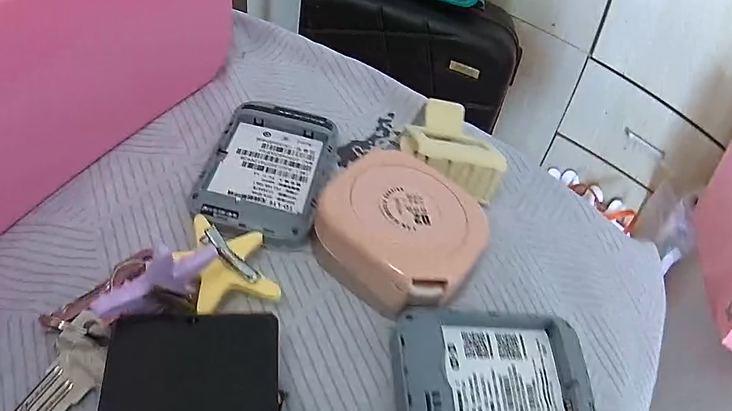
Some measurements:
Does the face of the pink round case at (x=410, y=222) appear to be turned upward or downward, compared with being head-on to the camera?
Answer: Upward.
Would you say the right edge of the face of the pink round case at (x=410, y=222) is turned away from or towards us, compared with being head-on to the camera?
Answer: Away from us.
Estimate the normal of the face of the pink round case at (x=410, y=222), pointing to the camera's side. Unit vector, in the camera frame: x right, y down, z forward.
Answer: (0.24, -0.66, -0.71)
